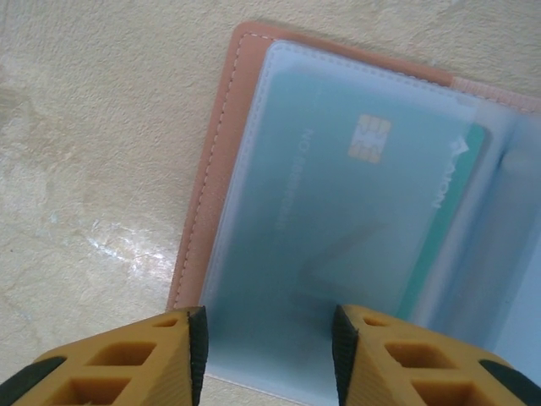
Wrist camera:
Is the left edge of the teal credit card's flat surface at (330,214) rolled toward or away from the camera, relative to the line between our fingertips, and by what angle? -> 4° away
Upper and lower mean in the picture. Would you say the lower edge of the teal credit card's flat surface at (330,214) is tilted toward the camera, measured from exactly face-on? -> nope
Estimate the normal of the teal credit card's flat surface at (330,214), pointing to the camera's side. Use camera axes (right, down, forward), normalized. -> x=-0.09, y=0.17, z=-0.98
